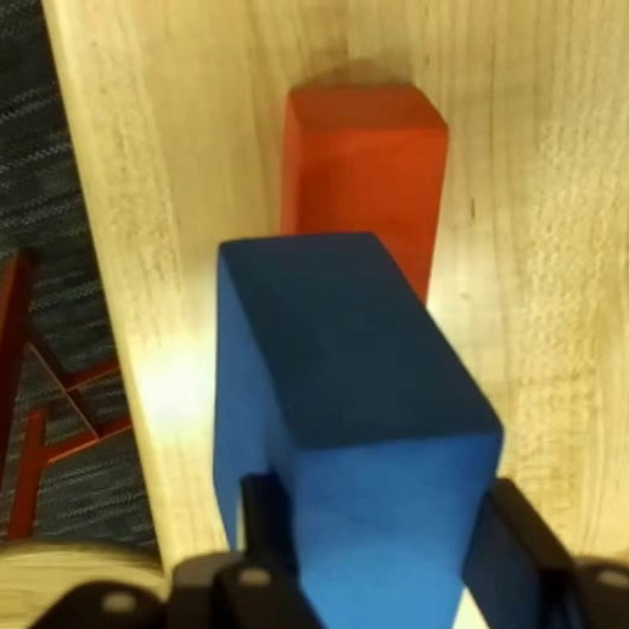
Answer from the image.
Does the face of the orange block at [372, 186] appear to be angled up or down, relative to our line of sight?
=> down
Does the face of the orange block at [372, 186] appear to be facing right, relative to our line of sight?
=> yes
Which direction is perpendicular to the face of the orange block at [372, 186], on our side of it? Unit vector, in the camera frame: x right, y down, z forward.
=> (0.08, 0.50, -0.87)
